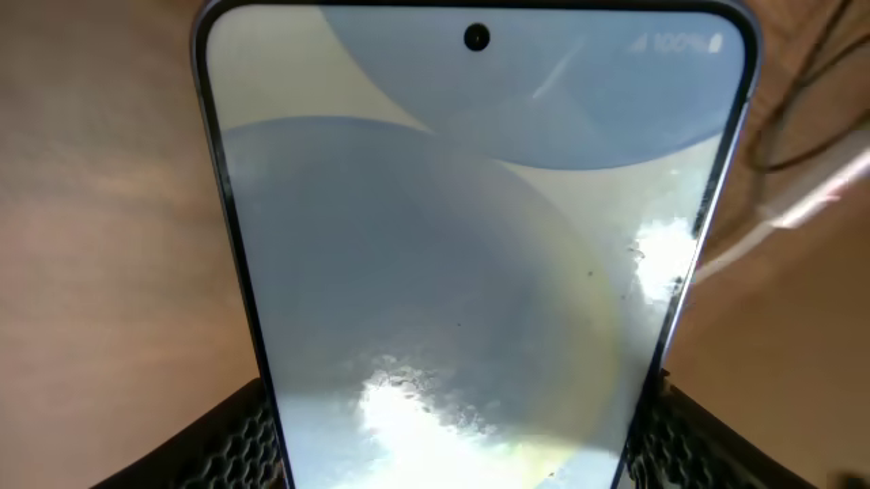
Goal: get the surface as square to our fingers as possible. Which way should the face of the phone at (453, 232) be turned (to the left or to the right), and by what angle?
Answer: 0°
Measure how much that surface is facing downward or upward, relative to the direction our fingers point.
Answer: 0°
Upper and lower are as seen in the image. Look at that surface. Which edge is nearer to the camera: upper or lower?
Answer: upper
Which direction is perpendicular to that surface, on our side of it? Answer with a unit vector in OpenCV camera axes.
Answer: [-0.01, 0.44, -0.90]
